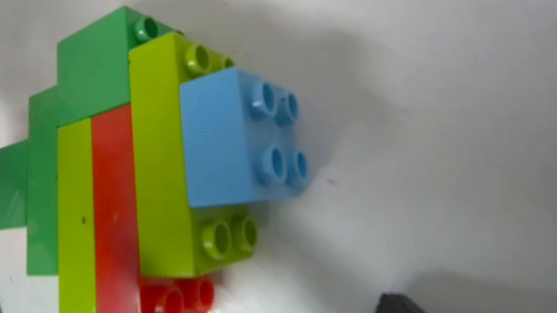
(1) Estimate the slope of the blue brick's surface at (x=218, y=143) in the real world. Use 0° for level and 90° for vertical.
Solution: 2°
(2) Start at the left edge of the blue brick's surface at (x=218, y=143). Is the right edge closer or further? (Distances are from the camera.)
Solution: closer
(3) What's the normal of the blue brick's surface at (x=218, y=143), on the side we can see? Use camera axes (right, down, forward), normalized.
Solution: (-0.37, -0.03, -0.93)
